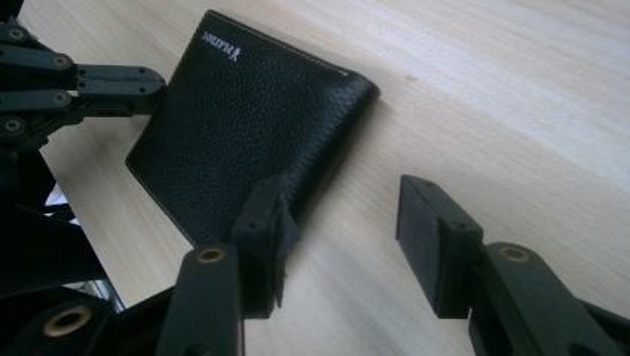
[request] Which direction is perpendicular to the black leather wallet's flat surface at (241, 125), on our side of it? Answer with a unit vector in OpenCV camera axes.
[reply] [-0.46, -0.12, -0.88]
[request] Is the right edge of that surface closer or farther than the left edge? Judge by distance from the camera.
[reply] Closer
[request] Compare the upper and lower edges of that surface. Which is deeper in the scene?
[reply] The upper edge
